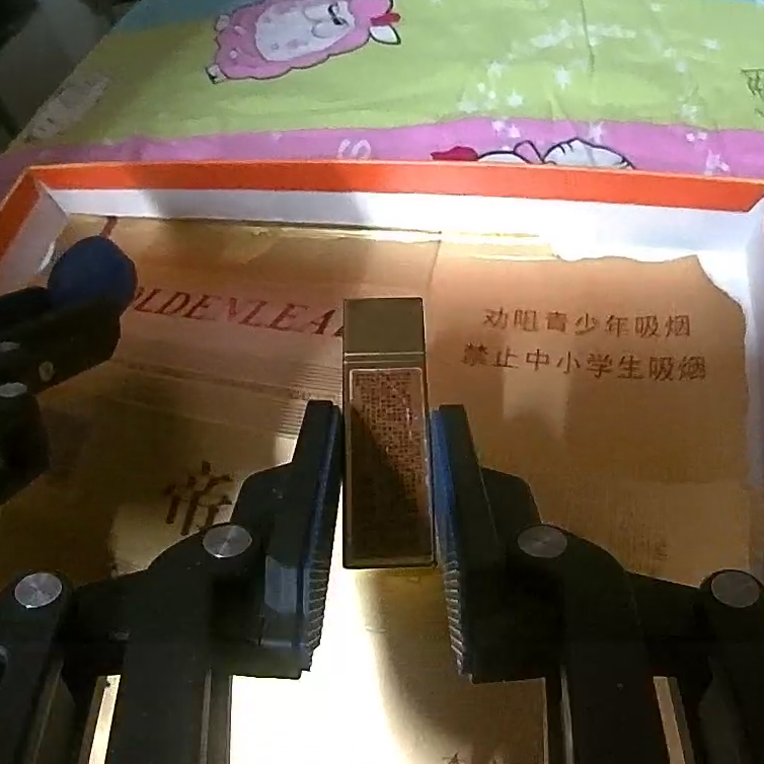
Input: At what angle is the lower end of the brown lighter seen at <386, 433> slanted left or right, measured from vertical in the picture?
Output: Right by 2°
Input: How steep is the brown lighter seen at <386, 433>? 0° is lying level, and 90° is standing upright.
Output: 0°
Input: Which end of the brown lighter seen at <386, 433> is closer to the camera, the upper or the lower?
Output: The lower end
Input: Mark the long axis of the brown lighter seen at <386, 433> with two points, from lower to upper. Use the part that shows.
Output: <390, 567> and <382, 298>
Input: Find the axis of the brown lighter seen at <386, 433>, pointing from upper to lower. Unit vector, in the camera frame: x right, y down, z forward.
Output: (0.02, 0.88, -0.48)
